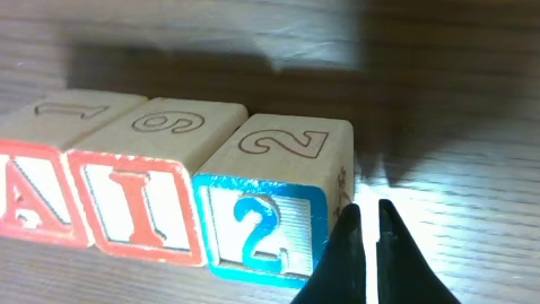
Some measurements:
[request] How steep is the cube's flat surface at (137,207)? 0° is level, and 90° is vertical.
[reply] 4 degrees
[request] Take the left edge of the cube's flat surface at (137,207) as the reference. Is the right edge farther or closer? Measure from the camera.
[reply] closer
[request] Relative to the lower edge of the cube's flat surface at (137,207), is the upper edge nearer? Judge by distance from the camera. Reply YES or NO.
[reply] YES
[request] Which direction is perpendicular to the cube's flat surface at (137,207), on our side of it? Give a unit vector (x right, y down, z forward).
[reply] (-0.35, 0.44, -0.83)
